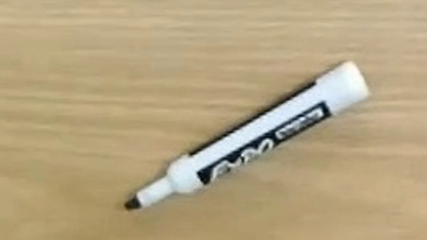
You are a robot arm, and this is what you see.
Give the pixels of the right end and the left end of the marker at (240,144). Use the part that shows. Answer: (363,76) and (126,208)
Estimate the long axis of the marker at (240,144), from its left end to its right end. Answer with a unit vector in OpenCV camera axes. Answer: x=0.87, y=-0.48, z=-0.10
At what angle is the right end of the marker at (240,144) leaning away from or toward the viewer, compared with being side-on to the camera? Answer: 5 degrees toward the viewer.
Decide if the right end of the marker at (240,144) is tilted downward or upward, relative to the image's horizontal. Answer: Upward.
